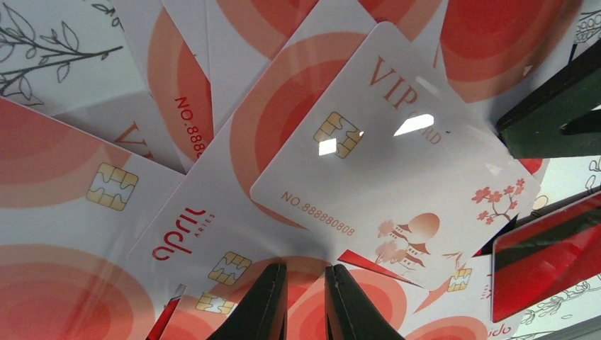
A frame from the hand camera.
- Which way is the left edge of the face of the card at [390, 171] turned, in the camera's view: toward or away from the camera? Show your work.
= Normal (right, down, forward): x=0.22, y=0.44, z=-0.87
Result: toward the camera
